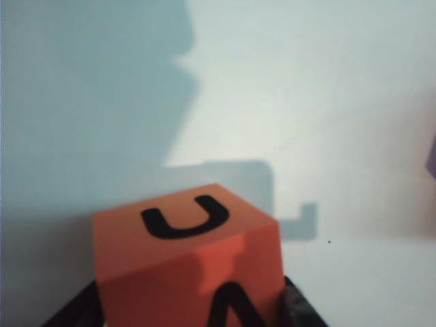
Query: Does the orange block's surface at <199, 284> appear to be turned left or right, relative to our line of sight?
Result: right
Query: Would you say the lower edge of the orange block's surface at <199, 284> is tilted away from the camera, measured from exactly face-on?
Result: yes
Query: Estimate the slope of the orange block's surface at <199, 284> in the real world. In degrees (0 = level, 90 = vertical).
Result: 17 deg
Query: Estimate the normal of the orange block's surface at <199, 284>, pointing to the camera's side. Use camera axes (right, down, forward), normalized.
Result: (0.31, 0.08, -0.95)
